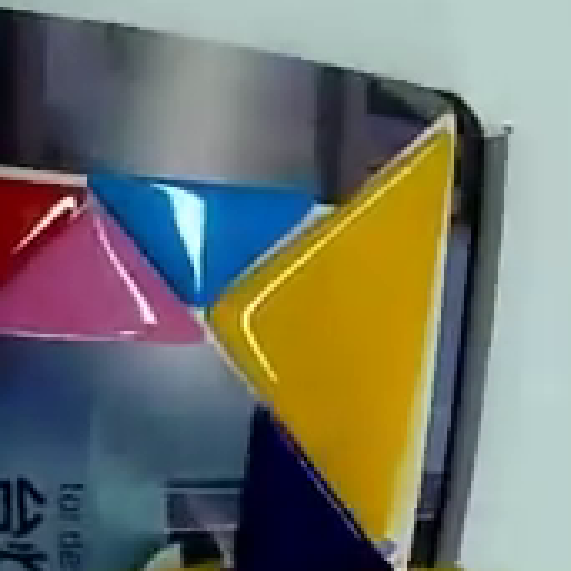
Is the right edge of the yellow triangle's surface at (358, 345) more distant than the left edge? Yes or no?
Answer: yes
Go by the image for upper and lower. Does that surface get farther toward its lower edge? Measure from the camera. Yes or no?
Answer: yes
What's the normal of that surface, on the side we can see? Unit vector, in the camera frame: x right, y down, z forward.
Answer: (0.36, 0.08, -0.93)
